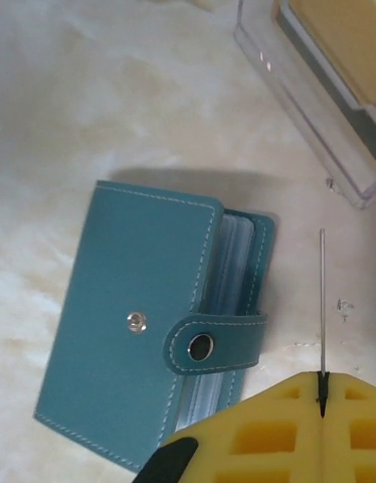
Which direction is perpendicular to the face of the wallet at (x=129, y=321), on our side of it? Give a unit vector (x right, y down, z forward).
[-0.63, -0.14, -0.76]
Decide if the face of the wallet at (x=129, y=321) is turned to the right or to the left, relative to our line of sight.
left
